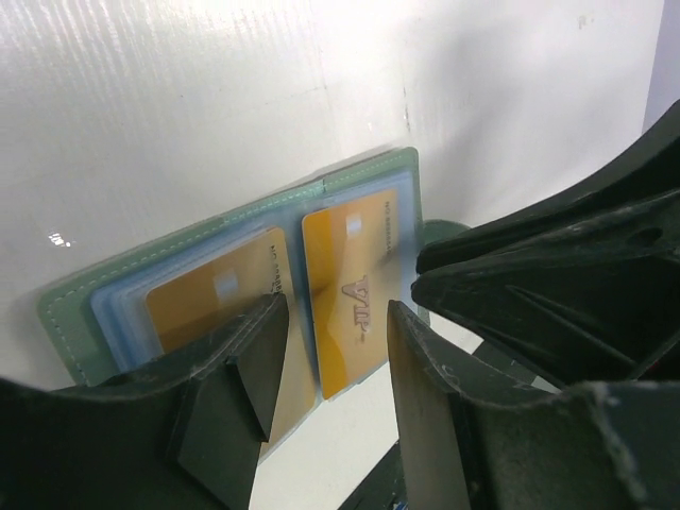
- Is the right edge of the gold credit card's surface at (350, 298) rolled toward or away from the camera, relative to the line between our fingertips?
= Away from the camera
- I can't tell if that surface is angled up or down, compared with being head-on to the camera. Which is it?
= Down
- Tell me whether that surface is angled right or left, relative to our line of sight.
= Right
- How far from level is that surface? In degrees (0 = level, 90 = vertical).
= 2 degrees
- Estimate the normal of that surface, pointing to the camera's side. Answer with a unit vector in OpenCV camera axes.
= [0.67, 0.24, -0.70]
